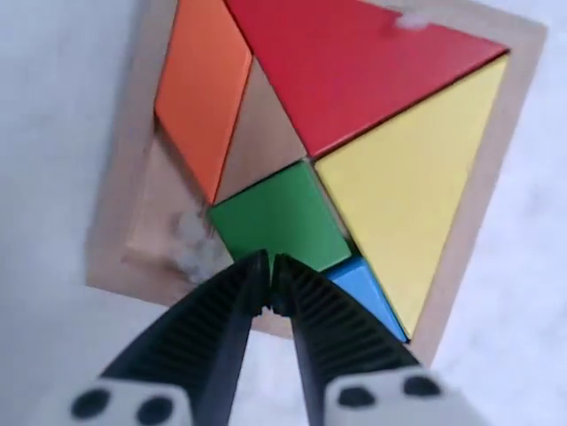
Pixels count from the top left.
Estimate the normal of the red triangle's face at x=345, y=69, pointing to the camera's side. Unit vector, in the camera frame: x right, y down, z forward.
x=-0.01, y=0.15, z=-0.99

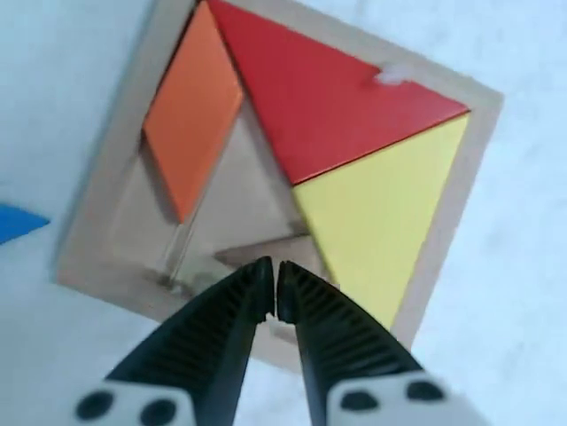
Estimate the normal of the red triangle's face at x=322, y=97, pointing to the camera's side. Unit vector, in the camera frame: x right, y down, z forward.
x=0.07, y=0.05, z=-1.00

